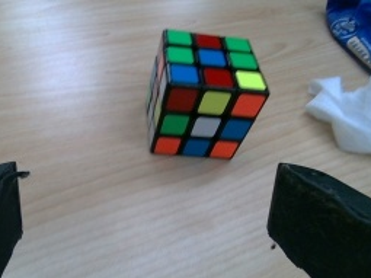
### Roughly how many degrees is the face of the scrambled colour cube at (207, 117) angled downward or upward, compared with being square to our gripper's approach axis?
33 degrees downward.

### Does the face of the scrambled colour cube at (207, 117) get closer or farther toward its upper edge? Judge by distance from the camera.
Closer.

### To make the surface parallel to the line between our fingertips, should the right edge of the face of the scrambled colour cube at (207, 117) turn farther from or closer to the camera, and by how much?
Turn it 1 degree farther from the camera.

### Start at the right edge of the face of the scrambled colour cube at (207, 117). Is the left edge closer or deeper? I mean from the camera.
Closer.

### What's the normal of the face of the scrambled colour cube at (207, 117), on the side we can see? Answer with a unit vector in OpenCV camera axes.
[0.13, 0.70, -0.70]

